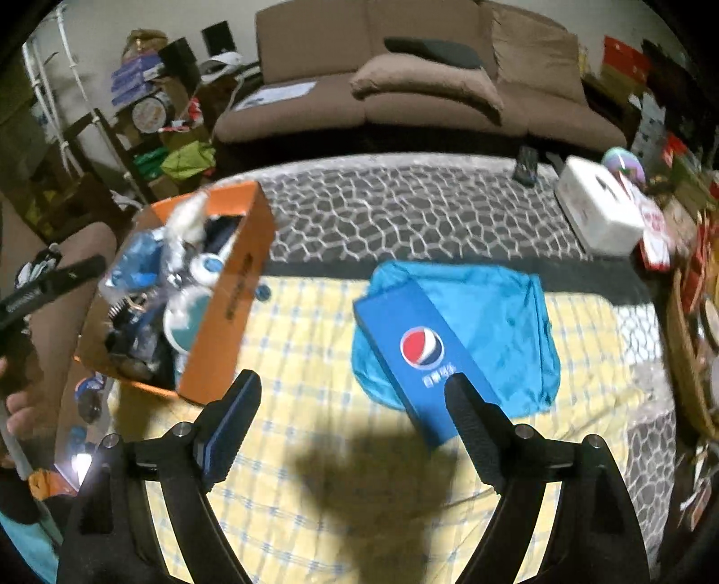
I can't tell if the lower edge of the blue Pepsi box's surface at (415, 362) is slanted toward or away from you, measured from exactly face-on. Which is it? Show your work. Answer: Normal (right, down, forward): [-0.04, -0.58, -0.81]
Result: Toward.
